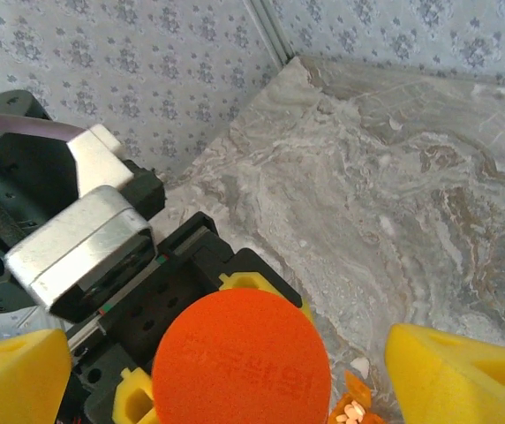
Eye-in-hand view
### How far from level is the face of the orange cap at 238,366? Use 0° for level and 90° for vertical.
24°

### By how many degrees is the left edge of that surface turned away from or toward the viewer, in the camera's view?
5° away from the viewer

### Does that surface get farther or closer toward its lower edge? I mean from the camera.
Closer

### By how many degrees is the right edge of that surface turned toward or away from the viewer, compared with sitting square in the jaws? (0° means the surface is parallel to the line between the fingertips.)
6° toward the viewer

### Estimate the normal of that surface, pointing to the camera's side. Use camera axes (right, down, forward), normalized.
x=-0.05, y=-0.58, z=-0.82

